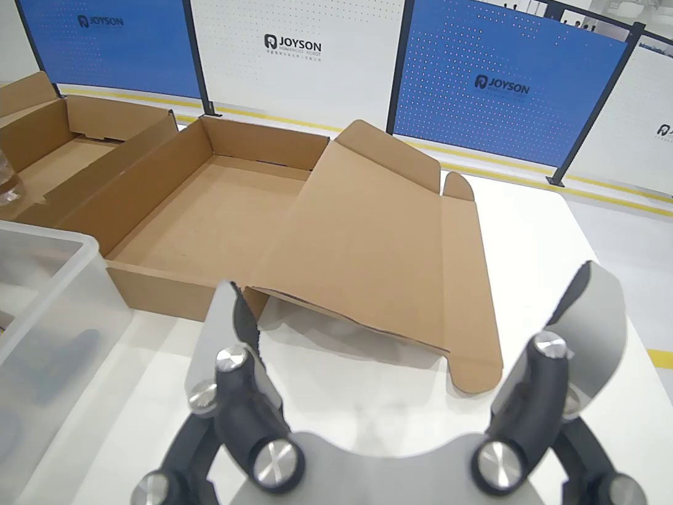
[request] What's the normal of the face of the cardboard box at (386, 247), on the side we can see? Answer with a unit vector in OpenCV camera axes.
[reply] [0.30, -0.64, -0.71]
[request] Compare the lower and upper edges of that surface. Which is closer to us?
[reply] lower
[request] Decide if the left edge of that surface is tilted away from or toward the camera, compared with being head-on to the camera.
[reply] toward
